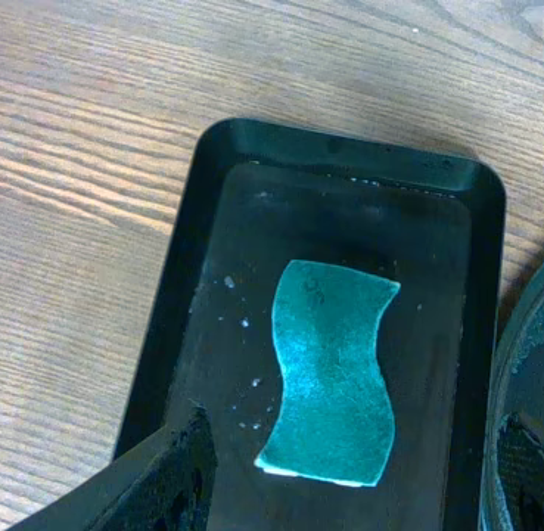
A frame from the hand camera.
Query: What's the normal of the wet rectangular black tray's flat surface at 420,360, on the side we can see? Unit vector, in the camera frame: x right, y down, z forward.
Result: (-0.10, -0.26, -0.96)
